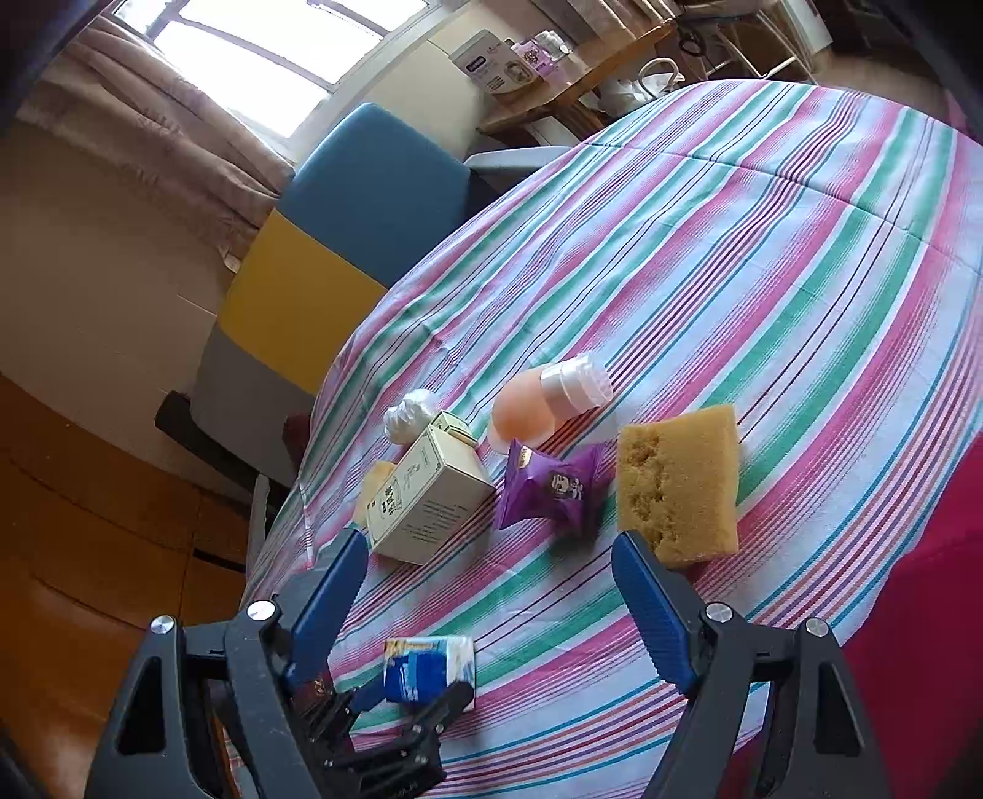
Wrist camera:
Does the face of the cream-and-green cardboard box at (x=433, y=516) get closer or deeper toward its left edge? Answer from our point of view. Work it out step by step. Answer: Normal (right, down, forward): [0.37, 0.47, -0.80]
Result: closer
